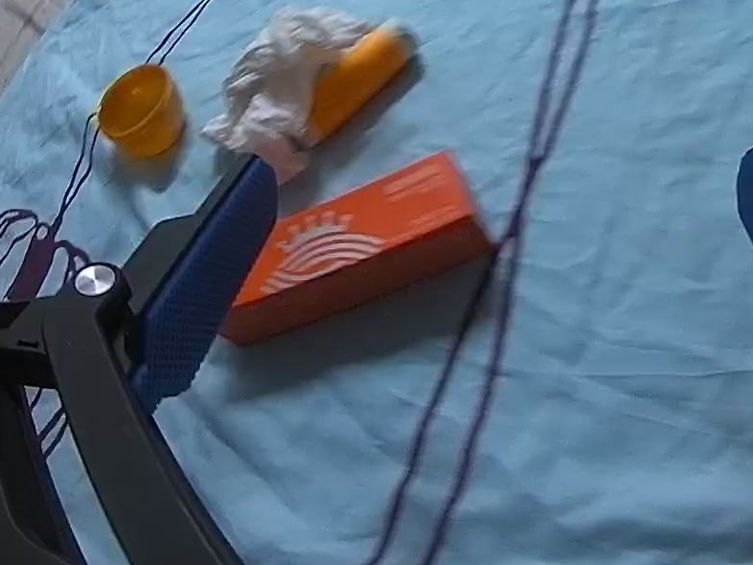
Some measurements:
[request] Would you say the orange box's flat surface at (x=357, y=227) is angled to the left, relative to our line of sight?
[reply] yes
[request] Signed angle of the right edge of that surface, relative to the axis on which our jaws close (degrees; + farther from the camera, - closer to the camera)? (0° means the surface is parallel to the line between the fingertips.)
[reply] -14
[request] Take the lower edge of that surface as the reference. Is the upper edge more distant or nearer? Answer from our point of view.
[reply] more distant
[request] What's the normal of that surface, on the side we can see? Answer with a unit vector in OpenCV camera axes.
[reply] x=-0.40, y=-0.35, z=-0.85
